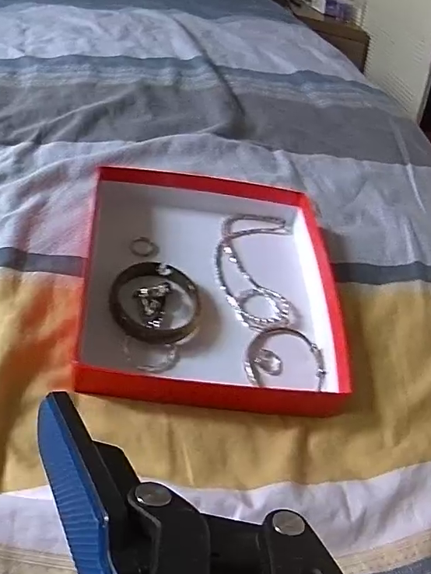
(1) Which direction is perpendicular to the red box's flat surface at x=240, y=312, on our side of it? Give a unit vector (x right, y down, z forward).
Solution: (0.28, -0.62, -0.73)
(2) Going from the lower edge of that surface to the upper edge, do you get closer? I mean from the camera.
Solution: No
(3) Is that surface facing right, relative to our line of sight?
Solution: Yes
